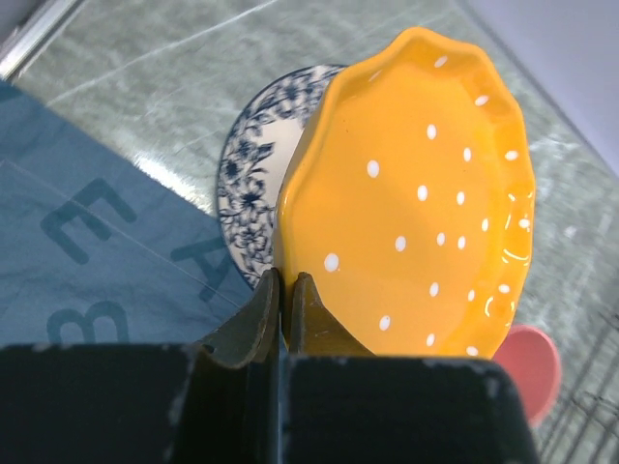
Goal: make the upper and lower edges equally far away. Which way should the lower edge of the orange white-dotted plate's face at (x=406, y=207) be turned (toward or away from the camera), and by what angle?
Turn it toward the camera by 7 deg.
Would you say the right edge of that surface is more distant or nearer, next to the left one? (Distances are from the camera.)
More distant.
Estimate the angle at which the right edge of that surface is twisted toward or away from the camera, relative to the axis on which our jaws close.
Away by 33 deg.
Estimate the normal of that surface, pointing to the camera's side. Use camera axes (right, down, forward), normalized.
[0.54, 0.13, -0.83]
